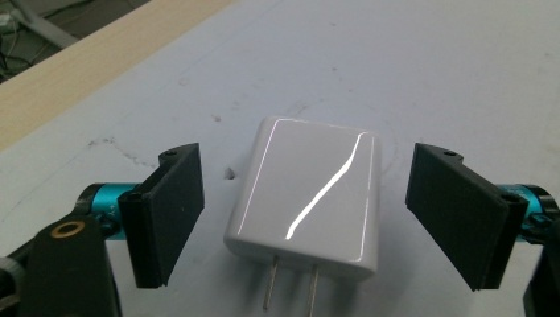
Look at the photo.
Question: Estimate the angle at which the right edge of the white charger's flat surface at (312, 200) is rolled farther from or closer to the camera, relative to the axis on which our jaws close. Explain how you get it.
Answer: Normal (right, down, forward): x=0.00, y=-0.51, z=-0.86
Line between the fingertips: x=1.00, y=0.00, z=0.00
Result: 0°.

